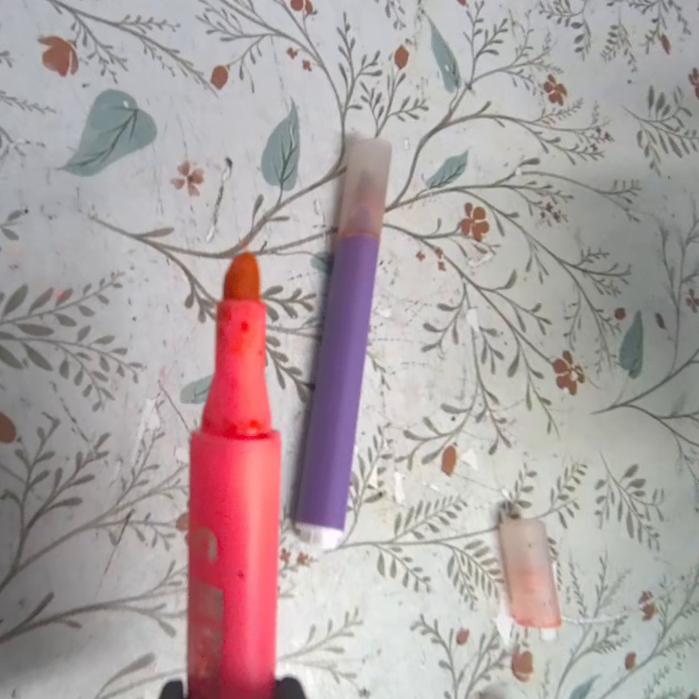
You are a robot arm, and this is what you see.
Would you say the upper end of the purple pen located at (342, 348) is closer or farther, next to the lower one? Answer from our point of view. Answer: farther
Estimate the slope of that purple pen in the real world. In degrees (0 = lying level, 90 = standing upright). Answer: 1°
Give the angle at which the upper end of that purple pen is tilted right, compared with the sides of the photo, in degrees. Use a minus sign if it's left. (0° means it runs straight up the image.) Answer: 8
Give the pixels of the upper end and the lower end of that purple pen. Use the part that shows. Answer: (371, 136) and (315, 544)
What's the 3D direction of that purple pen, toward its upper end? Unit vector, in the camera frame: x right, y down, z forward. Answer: (0.12, -0.95, 0.30)
